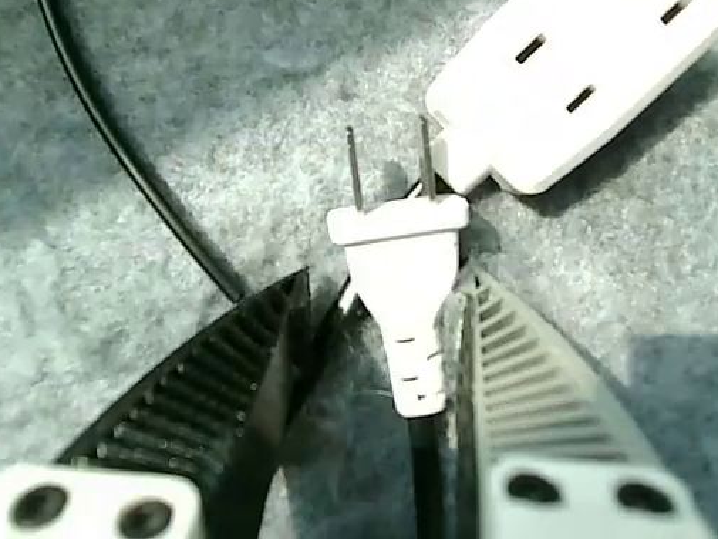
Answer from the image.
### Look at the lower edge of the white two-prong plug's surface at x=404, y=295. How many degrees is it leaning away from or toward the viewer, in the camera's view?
Away by 10°

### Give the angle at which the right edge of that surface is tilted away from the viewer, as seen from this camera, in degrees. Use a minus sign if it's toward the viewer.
-3

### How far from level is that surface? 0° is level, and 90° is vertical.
10°

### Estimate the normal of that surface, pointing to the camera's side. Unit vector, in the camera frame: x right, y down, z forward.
x=-0.12, y=0.13, z=-0.98

